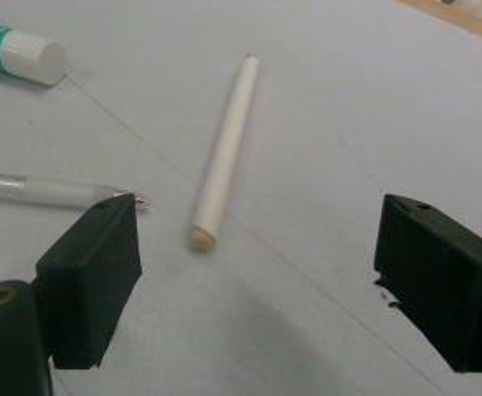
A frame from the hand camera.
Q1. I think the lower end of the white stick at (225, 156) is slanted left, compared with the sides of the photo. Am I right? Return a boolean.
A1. true

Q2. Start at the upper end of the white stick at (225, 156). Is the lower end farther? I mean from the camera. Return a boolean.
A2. false

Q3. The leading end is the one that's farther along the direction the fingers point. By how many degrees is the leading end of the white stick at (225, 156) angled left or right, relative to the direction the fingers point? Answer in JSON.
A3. {"direction": "right", "degrees": 13}

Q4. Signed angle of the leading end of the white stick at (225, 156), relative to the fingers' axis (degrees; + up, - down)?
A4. 32

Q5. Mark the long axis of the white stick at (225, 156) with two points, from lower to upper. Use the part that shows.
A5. (198, 251) and (253, 55)

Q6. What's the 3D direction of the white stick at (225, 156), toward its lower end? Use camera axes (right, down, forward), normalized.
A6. (-0.16, 0.75, -0.64)

